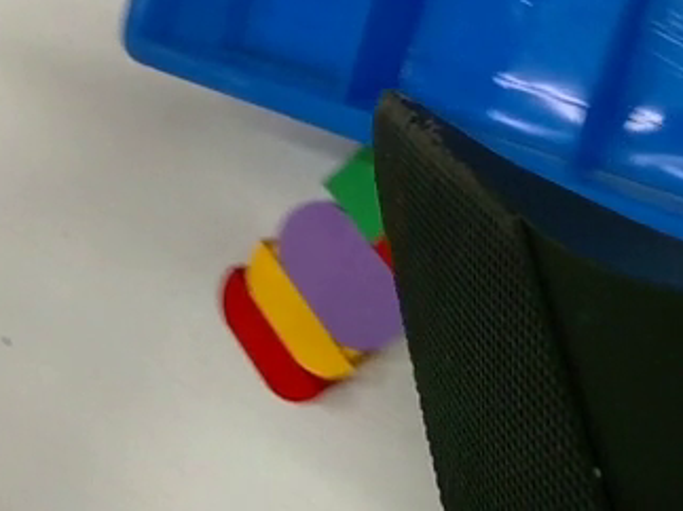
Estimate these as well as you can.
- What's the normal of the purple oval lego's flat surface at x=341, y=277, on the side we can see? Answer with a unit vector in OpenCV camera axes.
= [-0.39, 0.13, -0.91]
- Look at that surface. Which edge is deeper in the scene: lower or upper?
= Lower.
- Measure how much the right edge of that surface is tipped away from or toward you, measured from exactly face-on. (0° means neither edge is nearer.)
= Toward by 24°.
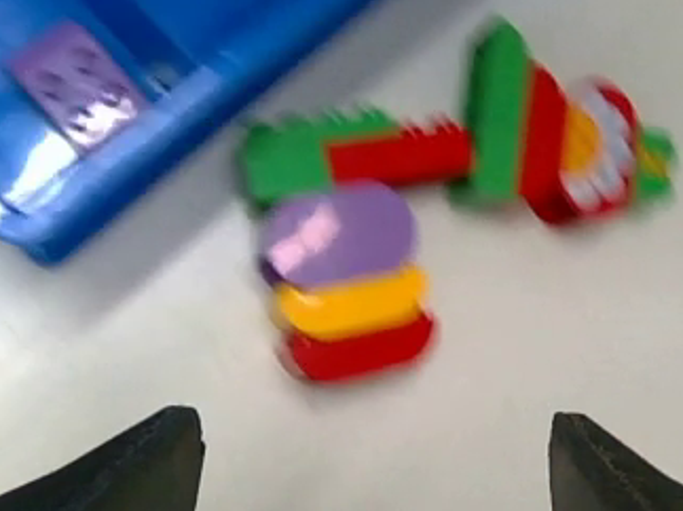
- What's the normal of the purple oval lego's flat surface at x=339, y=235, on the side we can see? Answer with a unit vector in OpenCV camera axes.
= [0.22, -0.16, -0.96]
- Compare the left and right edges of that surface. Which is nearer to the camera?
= Left.
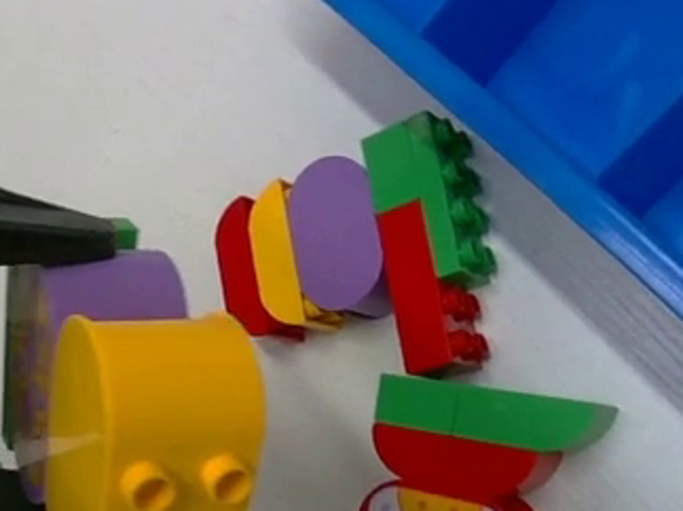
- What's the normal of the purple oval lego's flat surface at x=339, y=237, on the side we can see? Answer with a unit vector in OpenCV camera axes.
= [-0.48, -0.19, -0.86]
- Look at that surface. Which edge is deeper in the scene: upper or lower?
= Upper.
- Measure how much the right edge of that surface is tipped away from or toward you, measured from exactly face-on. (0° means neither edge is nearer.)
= Toward by 29°.
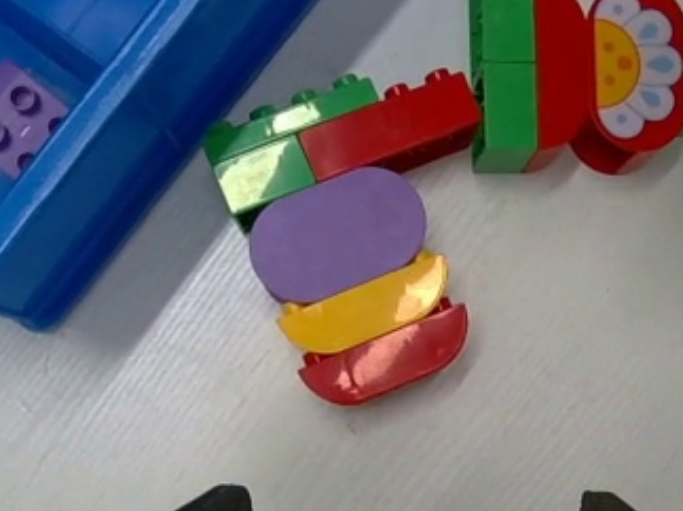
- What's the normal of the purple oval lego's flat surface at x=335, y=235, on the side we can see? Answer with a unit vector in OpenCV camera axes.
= [-0.02, -0.19, -0.98]
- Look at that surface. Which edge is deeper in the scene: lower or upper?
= Upper.
